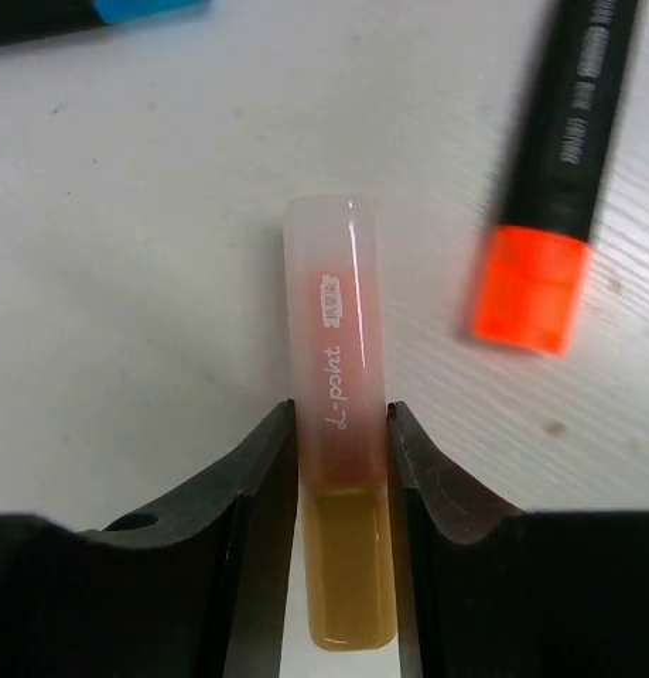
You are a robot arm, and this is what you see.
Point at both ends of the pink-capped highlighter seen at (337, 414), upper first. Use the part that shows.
(324, 197) and (351, 650)

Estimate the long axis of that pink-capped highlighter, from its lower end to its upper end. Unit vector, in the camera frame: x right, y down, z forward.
(-0.06, -1.00, 0.06)

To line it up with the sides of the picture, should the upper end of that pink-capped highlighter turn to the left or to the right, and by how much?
Turn it to the right by 4°

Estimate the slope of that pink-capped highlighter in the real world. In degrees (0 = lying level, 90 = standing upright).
7°

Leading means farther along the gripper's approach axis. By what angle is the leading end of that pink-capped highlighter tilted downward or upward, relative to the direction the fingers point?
Upward by 37°

